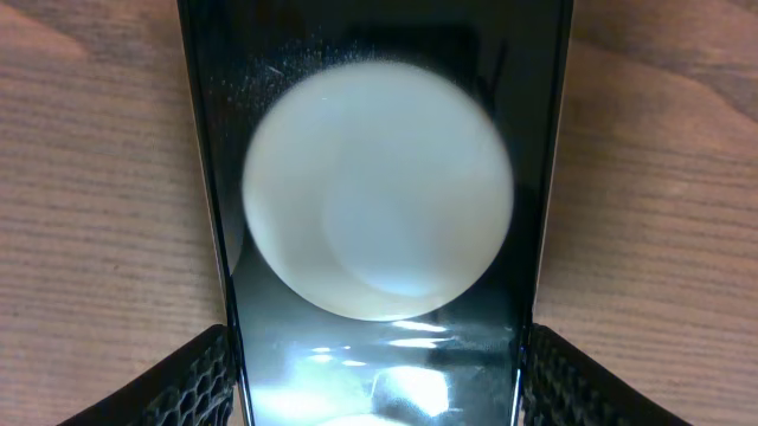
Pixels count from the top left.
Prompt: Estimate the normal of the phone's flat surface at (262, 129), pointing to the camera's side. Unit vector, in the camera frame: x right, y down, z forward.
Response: x=-0.03, y=0.33, z=-0.94

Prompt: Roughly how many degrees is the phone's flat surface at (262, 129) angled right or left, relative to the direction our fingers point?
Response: 1° left

